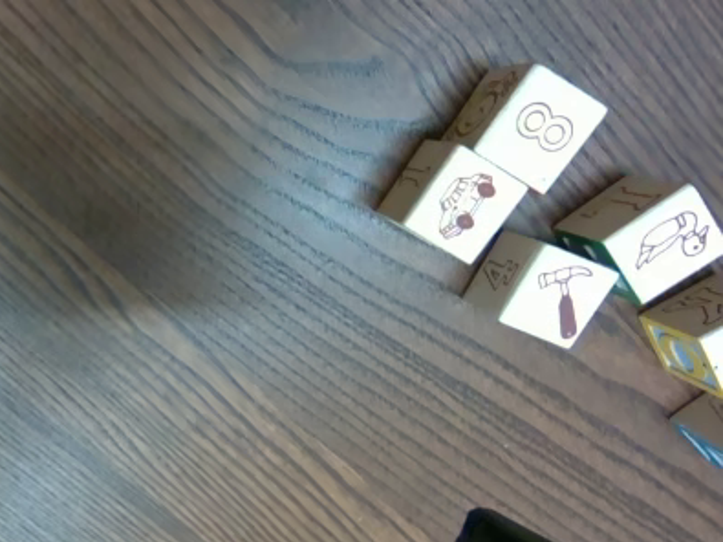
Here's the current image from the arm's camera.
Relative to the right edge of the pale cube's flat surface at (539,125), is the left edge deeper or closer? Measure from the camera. Closer
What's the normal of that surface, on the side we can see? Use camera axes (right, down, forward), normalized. (0.30, 0.21, -0.93)
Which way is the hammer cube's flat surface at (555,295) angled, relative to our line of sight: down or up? Down
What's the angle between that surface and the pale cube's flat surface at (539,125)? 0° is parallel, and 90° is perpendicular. 2 deg
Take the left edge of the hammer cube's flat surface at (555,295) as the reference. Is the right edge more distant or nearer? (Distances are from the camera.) More distant
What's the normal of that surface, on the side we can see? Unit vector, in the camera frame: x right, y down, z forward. (0.27, 0.24, -0.93)
